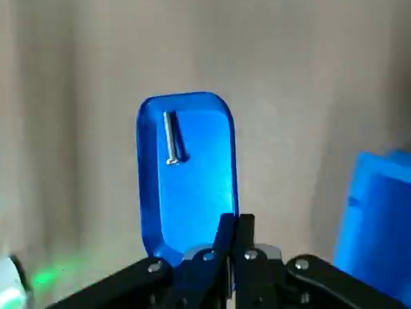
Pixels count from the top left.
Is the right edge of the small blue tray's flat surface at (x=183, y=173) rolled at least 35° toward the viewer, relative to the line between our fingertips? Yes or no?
no
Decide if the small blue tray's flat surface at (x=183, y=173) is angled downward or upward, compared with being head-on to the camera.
downward
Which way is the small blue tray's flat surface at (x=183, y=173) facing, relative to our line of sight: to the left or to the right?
to the left
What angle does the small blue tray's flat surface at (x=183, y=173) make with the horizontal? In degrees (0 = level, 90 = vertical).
21°
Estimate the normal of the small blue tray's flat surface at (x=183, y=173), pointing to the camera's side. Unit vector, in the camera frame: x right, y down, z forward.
(-0.39, 0.16, -0.91)
